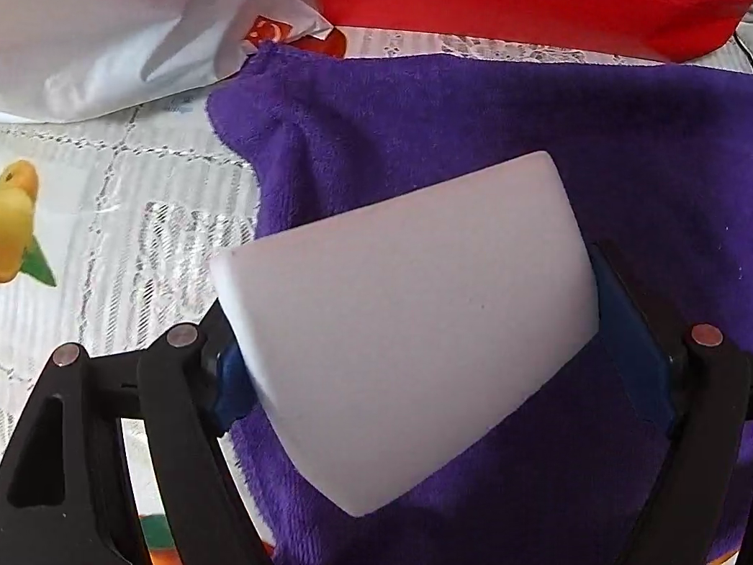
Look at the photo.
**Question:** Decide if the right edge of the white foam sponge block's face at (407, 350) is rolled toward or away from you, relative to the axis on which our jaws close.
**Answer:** away from me

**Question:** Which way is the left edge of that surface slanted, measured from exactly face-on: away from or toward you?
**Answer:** toward me

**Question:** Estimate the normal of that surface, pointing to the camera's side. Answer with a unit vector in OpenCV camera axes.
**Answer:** x=0.28, y=0.06, z=-0.96

